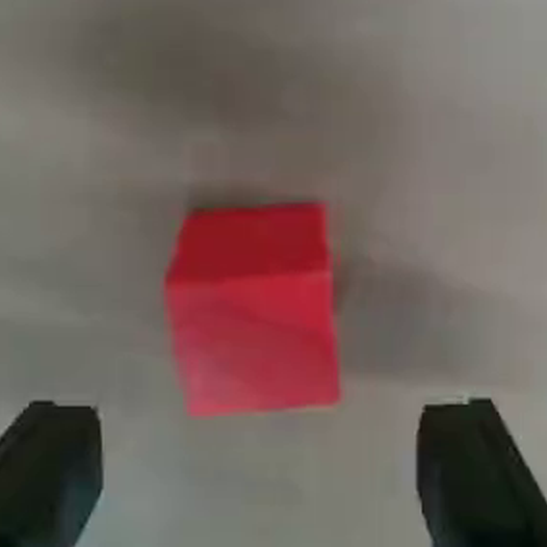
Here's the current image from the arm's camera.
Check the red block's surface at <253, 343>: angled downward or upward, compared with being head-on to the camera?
Down.
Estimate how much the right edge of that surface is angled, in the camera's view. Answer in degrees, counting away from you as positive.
-3
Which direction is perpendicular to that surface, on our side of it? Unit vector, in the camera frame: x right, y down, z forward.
(-0.02, 0.46, -0.89)
